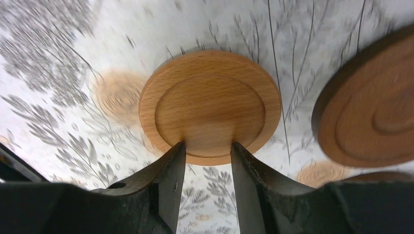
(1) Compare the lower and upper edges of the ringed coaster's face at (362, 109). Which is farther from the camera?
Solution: Lower.
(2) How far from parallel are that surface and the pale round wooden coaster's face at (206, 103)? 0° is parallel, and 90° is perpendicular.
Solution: 5°.
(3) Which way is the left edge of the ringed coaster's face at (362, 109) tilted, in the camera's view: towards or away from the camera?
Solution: Towards.
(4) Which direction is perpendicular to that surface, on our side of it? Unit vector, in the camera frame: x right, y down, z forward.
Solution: x=0.08, y=0.62, z=-0.78
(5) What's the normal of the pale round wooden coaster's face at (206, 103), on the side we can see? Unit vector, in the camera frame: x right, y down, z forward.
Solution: x=0.01, y=0.65, z=-0.76
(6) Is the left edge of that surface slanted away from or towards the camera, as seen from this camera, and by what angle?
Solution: 0°.
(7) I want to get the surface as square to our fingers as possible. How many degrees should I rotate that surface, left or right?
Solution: Turn it 1° left.
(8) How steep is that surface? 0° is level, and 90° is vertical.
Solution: 2°.
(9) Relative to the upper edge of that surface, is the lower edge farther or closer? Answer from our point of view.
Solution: Farther.
